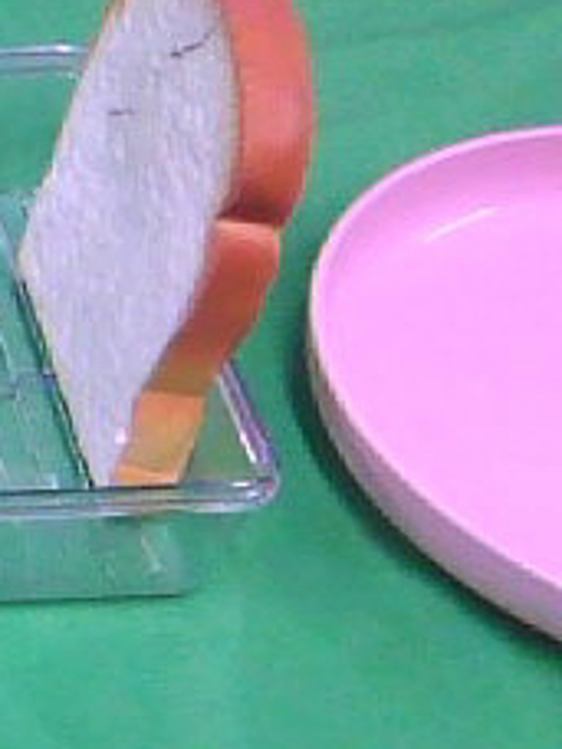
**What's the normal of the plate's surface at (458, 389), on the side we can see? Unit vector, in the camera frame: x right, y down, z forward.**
(0.31, -0.68, -0.67)

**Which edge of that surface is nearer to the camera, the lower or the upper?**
lower

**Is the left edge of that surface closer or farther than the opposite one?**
closer

